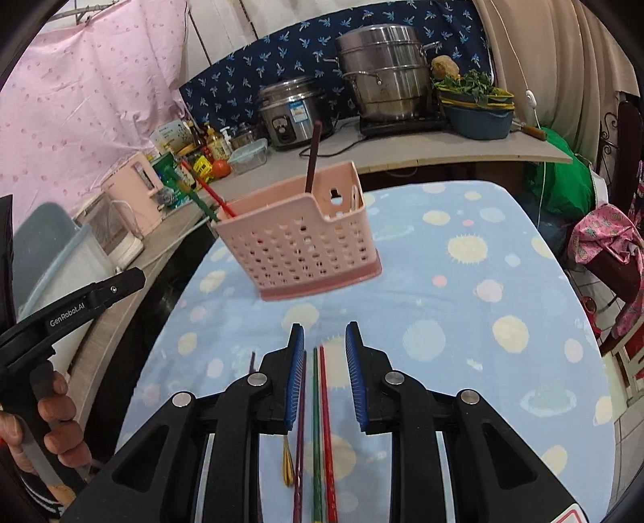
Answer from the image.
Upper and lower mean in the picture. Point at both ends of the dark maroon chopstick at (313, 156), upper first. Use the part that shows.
(319, 120) and (307, 192)
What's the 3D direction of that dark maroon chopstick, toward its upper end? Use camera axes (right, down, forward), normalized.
(0.15, -0.69, -0.71)
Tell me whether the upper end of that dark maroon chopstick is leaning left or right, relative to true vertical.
right
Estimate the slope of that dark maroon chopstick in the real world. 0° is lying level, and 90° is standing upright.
63°
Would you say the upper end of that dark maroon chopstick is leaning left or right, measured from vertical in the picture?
right
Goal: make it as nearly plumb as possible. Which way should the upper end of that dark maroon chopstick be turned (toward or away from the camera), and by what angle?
turn it away from the camera by 9°
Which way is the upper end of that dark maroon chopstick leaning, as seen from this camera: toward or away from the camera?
toward the camera
